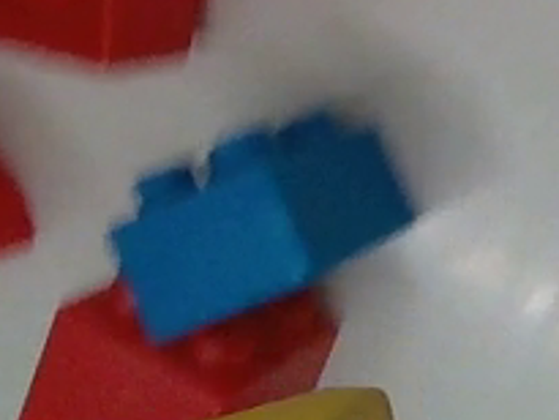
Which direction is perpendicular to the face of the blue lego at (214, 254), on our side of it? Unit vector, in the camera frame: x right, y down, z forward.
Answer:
(-0.57, 0.21, -0.80)
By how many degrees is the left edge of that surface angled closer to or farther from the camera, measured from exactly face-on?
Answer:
39° farther
